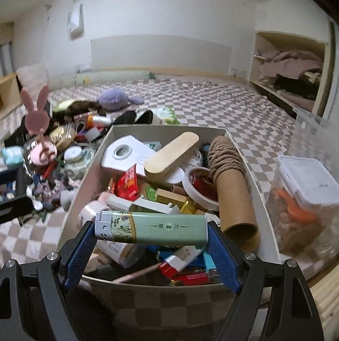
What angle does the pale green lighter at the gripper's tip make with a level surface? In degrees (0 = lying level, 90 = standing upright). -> 1 deg
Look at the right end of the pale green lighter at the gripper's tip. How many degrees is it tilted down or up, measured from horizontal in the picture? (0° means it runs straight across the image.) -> 2 deg down
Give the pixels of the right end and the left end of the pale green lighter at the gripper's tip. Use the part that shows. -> (x=208, y=229) and (x=93, y=224)
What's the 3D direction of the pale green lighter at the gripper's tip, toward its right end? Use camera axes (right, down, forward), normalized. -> [1.00, 0.03, 0.06]
